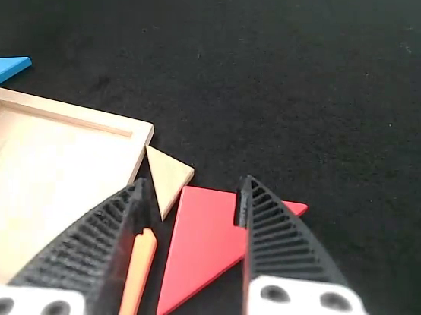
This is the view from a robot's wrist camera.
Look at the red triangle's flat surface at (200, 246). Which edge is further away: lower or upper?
Upper

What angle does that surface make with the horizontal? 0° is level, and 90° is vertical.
2°

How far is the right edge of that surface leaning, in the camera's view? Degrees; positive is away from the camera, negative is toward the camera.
1

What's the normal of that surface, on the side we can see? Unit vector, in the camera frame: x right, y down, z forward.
x=0.03, y=-0.50, z=-0.86

